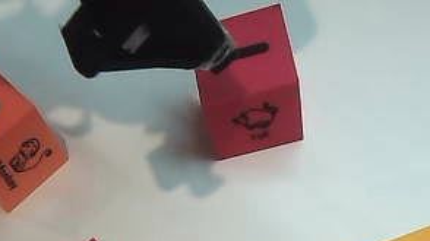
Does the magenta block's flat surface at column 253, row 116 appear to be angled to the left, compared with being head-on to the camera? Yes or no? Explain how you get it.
Normal (right, down, forward): [0.14, 0.78, -0.61]
Result: no
